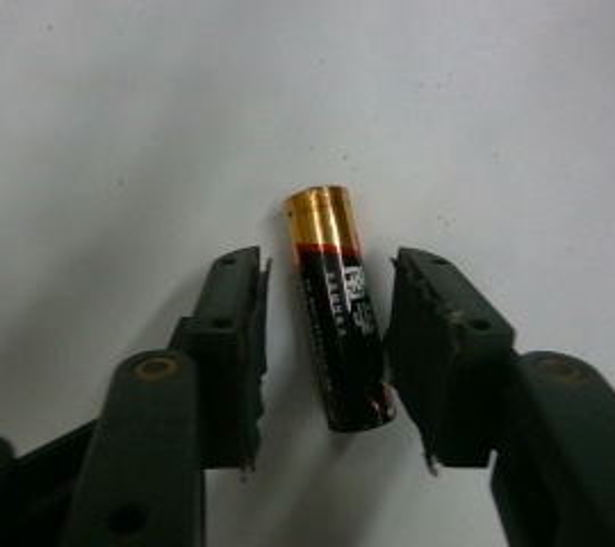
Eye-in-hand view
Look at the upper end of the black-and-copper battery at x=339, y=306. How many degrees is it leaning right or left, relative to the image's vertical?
left by 10 deg

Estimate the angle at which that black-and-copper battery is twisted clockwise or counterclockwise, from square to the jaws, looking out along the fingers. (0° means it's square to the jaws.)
counterclockwise by 11 deg

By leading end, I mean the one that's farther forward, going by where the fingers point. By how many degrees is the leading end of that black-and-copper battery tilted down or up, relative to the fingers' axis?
up by 65 deg

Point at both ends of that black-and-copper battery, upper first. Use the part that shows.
x=318, y=186 and x=361, y=430

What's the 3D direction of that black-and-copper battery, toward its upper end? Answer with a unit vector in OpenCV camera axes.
(-0.17, -0.98, 0.10)

